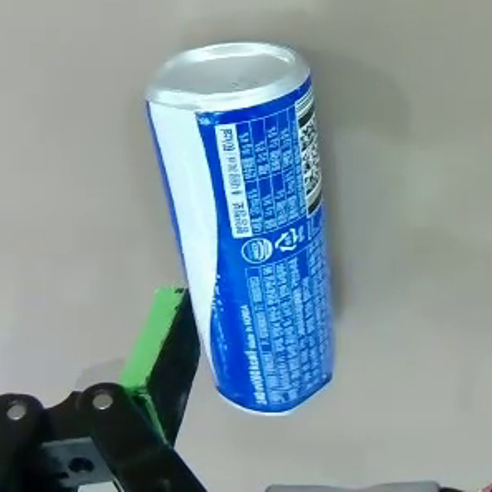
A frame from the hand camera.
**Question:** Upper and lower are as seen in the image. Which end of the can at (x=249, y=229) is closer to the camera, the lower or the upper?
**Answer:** upper

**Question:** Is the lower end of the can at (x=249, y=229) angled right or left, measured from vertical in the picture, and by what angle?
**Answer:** right by 10 degrees

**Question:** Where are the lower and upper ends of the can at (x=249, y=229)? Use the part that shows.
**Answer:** (x=285, y=412) and (x=218, y=44)

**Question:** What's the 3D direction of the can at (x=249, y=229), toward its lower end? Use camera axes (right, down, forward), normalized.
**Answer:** x=0.15, y=0.81, z=0.57

